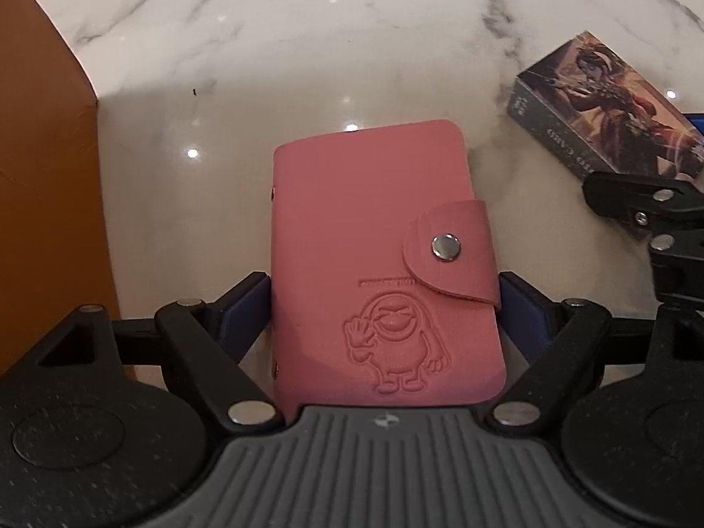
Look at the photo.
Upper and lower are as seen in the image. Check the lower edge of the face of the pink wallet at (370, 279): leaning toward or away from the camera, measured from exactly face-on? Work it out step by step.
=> Normal (right, down, forward): [-0.16, -0.28, -0.95]
Result: toward the camera
